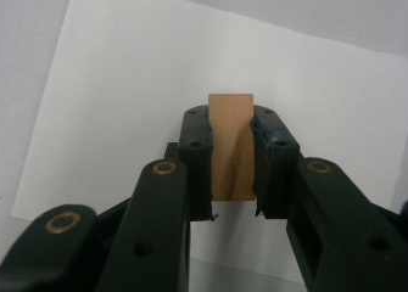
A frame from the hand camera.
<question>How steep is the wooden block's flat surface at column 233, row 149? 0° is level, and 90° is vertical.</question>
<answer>4 degrees</answer>
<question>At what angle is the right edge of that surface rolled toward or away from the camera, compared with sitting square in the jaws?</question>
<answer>2 degrees away</answer>
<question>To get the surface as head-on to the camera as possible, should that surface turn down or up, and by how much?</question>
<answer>turn it 1 degree up</answer>
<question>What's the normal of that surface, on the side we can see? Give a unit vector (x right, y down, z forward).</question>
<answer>(0.00, 0.01, -1.00)</answer>
